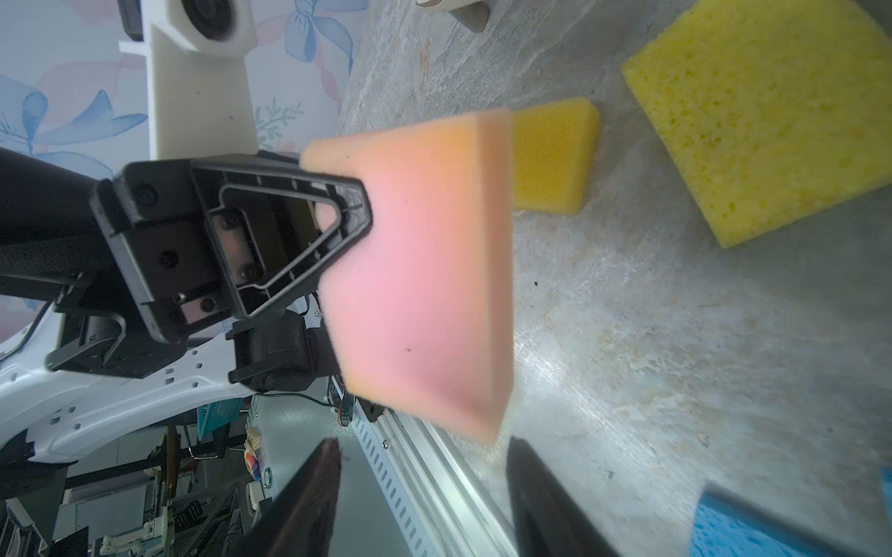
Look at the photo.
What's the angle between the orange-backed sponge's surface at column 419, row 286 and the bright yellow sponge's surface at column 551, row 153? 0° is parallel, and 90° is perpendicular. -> 27°
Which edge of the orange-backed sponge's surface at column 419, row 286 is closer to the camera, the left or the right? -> right
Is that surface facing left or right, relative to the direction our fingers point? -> left
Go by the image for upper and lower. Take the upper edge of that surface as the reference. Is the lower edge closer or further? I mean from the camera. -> further
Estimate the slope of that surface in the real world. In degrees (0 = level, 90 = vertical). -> 30°
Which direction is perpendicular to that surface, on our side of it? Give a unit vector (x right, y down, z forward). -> x=-0.40, y=0.35, z=-0.85
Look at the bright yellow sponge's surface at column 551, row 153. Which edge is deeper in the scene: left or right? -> left
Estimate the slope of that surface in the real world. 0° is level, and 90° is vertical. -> 3°
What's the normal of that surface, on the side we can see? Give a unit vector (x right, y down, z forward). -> x=-0.66, y=-0.04, z=-0.75
